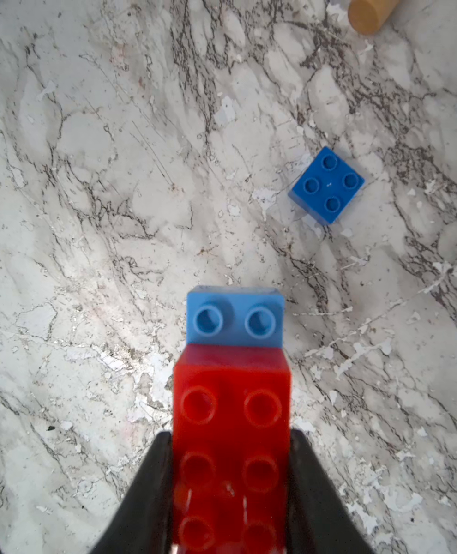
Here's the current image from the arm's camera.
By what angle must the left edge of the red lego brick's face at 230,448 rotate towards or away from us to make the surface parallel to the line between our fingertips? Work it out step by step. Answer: Normal (right, down, forward): (-0.03, 0.04, -1.00)
Line between the fingertips: (1.00, 0.01, 0.02)
Result: turn it 3 deg towards us
